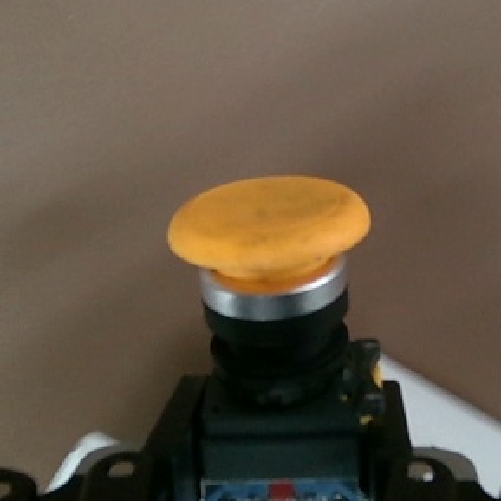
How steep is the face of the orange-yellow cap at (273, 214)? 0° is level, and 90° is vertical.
84 degrees.
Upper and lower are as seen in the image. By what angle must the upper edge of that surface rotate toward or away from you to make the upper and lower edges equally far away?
Turn it 64 degrees toward me.
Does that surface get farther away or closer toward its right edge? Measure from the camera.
Closer.
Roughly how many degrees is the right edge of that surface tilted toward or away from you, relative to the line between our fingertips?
2 degrees toward me.
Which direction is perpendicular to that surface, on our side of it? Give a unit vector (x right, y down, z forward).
(-0.10, -0.87, -0.48)
